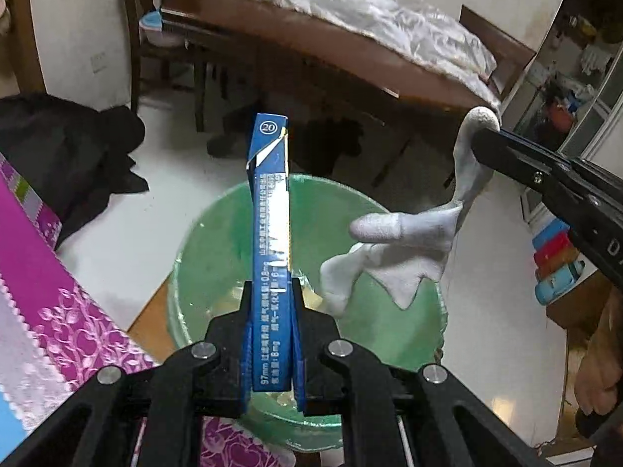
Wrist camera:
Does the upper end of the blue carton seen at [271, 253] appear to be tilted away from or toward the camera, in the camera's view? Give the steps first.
Ends: upper [268, 113]; lower [274, 391]
Axis, lower to upper (right, down, forward): [-0.06, -0.96, 0.26]
Result: away
